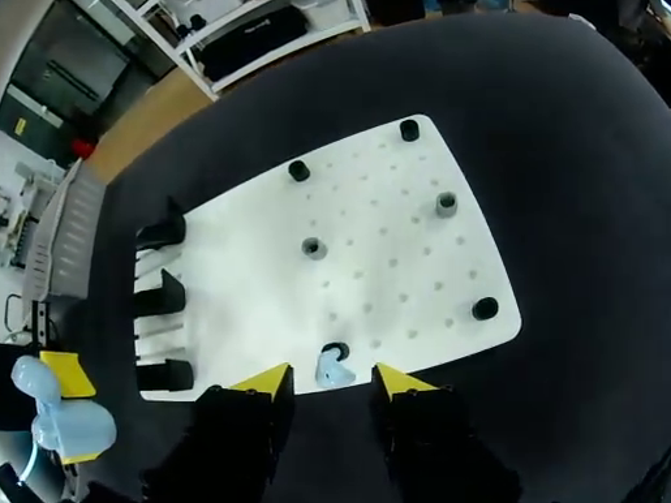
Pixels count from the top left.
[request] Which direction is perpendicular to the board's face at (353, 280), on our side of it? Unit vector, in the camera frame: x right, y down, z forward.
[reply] [-0.31, -0.32, -0.90]
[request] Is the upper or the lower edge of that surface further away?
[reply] upper
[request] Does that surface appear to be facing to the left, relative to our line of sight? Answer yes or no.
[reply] yes
